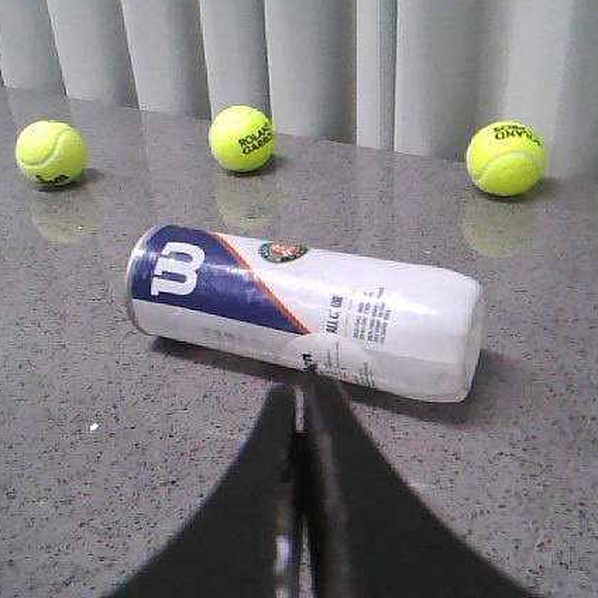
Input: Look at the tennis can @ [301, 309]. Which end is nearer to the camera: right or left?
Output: the right end
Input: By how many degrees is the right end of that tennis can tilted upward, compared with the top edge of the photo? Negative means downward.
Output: -13
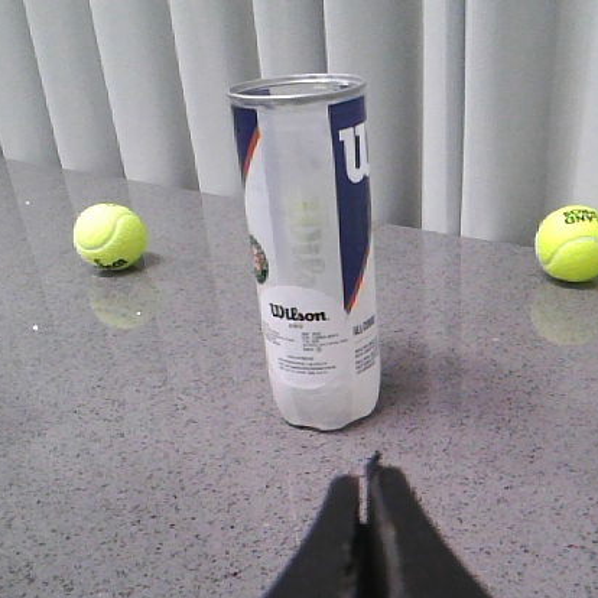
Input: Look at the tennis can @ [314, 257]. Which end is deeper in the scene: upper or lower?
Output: the lower end
